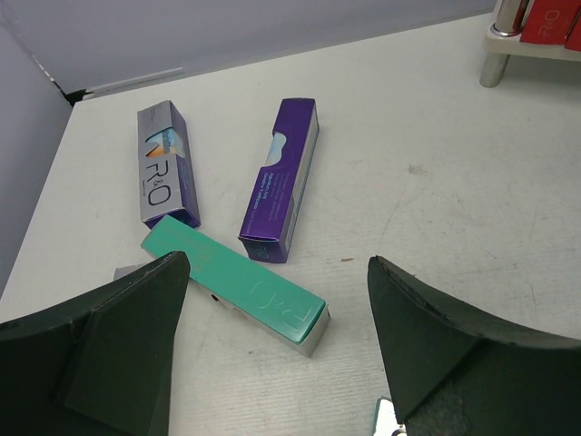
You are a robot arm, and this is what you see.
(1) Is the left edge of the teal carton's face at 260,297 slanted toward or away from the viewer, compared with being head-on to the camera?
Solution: Away from the viewer.
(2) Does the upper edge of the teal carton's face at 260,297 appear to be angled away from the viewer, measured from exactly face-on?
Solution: Yes.
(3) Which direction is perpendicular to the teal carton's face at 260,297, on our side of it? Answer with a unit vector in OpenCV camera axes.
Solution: x=-0.19, y=-0.50, z=-0.85
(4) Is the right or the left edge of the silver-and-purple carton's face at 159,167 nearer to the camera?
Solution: The right edge.
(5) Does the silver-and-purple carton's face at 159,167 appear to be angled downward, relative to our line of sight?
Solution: No.
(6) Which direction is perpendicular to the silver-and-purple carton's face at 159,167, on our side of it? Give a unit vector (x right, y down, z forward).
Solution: x=-0.21, y=-0.53, z=-0.82
